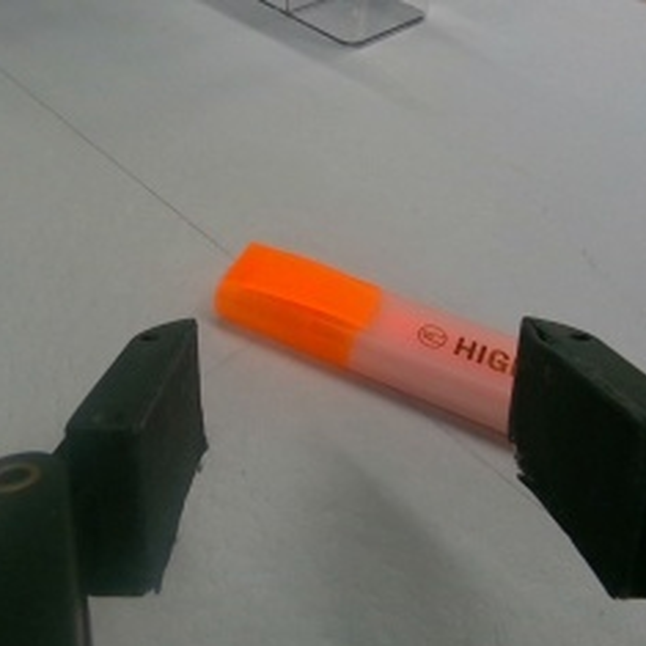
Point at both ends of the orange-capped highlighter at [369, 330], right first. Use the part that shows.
[521, 391] and [224, 273]

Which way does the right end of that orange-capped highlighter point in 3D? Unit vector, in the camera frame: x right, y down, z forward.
[0.91, 0.37, -0.19]

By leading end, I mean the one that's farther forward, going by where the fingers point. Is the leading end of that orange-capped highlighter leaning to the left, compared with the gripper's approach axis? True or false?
True

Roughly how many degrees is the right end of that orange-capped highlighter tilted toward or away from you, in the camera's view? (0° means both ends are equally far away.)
Toward by 7 degrees

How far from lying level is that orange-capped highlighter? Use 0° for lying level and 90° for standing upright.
0 degrees

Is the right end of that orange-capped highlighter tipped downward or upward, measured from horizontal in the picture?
Down

